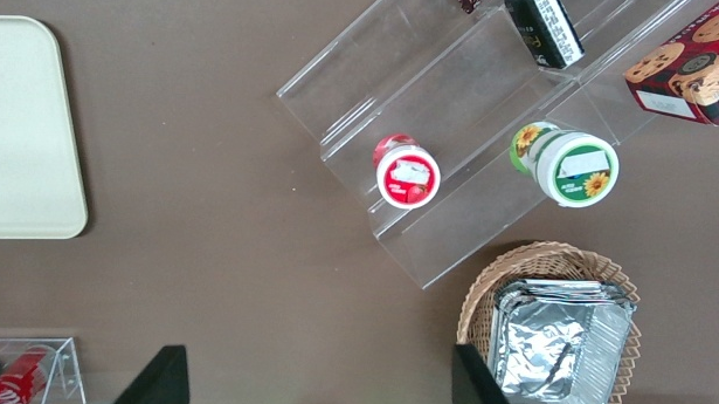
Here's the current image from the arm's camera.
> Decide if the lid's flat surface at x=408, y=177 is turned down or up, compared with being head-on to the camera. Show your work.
Normal (right, down, forward): [0.07, 0.30, -0.95]
Result: Down.
